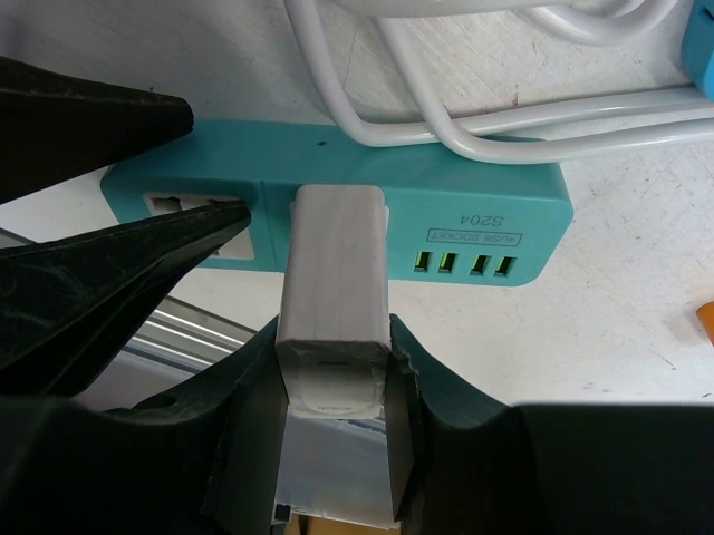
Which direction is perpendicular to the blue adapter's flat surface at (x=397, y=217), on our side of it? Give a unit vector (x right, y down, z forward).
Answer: (-0.05, 0.75, -0.66)
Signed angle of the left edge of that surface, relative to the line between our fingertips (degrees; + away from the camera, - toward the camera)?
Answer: 2
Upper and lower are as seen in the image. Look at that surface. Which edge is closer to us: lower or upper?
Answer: upper
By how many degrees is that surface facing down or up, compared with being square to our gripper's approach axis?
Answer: up by 1°
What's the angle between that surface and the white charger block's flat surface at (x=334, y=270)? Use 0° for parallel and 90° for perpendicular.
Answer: 84°
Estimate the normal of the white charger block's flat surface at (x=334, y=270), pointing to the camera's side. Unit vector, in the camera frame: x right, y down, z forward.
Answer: (-0.02, -0.57, -0.82)
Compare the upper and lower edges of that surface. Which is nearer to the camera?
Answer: lower
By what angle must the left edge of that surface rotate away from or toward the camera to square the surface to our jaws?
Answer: turn it toward the camera by 1°
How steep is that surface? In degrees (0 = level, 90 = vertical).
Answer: 87°
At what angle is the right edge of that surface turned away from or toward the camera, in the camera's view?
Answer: toward by 4°
